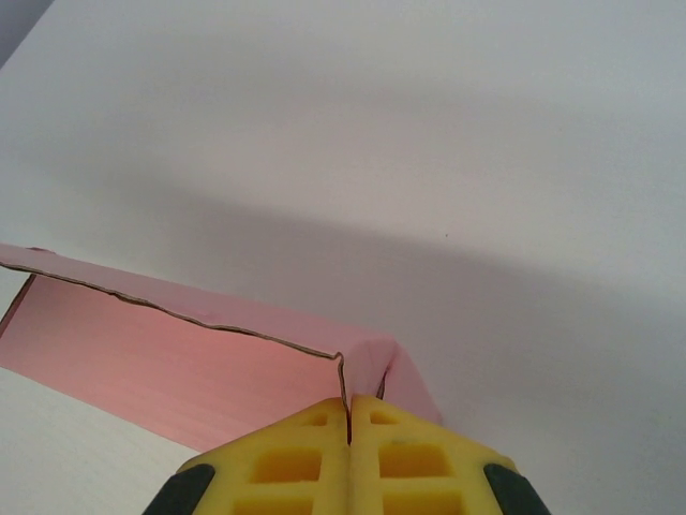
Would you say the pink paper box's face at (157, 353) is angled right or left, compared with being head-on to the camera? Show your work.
Normal (right, down, forward): (-0.36, -0.17, -0.91)
Result: Left.

